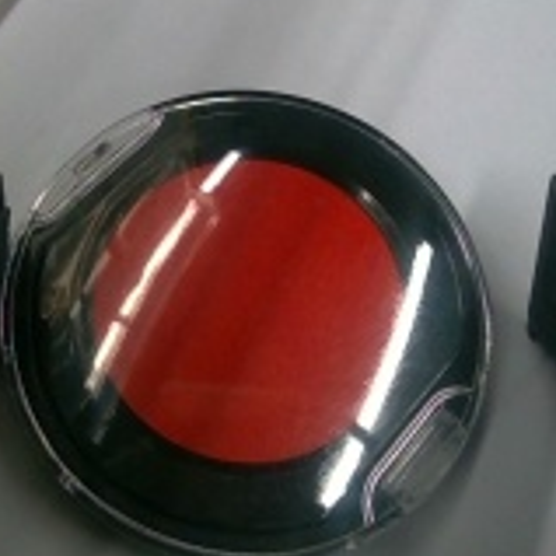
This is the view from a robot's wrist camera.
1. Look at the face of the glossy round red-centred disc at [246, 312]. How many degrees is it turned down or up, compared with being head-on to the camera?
16° up
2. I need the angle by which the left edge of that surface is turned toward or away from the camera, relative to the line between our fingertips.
1° toward the camera
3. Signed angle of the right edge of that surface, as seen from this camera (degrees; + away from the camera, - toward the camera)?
4
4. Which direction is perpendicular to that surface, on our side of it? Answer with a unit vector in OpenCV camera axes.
x=0.10, y=-0.31, z=-0.94
